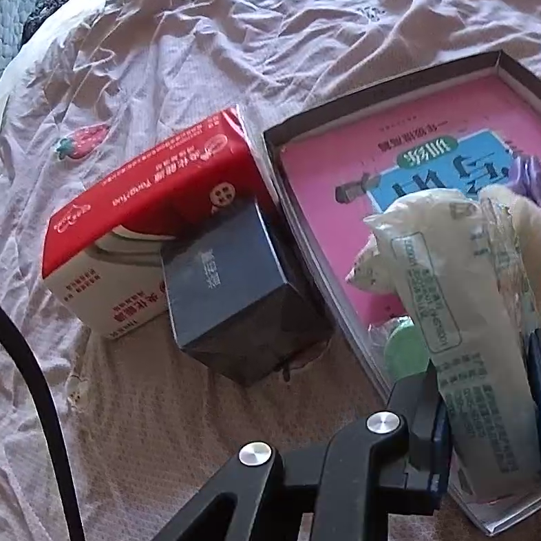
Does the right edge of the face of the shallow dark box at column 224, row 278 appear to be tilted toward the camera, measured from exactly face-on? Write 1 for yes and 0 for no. 1
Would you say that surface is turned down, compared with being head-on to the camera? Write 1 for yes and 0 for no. 0
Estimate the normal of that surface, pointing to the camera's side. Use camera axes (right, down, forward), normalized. [-0.43, -0.47, -0.77]
